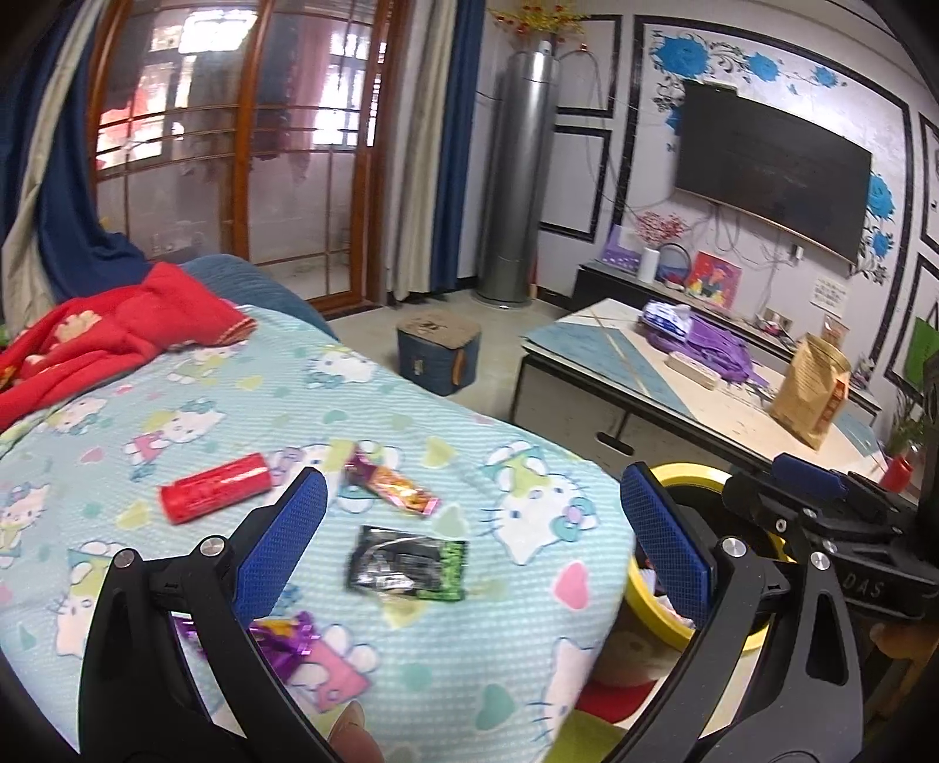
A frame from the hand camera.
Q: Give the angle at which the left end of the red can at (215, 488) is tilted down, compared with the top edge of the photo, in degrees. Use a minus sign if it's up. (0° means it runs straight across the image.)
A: 20
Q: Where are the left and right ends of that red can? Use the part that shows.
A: (163, 508) and (268, 468)
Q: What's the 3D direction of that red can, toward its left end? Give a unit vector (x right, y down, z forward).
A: x=-0.70, y=0.27, z=-0.66
